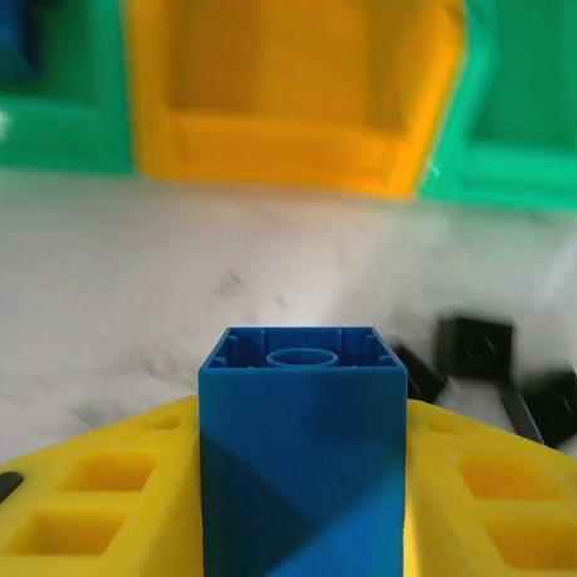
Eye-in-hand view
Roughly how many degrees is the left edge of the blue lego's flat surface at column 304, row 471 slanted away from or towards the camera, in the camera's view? towards by 2°
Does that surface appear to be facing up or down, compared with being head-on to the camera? down
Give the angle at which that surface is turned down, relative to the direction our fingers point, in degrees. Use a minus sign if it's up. -24
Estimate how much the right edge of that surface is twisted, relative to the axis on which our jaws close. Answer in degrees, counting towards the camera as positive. -2
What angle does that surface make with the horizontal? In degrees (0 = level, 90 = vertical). 17°
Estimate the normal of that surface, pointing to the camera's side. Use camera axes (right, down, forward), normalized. x=0.00, y=0.13, z=-0.99
